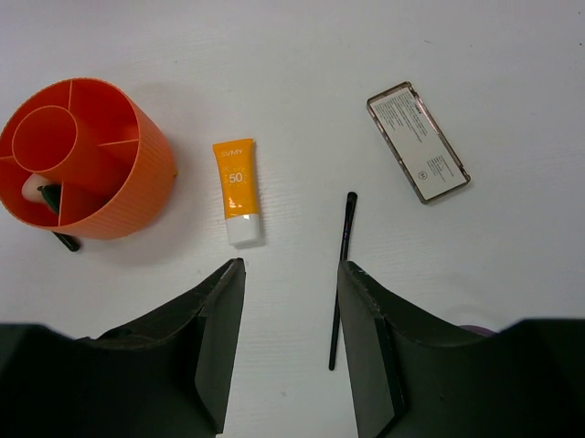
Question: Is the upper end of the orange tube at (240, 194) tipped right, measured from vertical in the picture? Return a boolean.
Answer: false

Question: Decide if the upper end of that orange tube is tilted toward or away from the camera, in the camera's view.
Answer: away

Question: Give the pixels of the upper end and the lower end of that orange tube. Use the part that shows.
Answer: (232, 140) and (248, 247)

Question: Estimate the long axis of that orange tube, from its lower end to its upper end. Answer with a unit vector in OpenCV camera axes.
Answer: [-0.18, -0.96, 0.23]

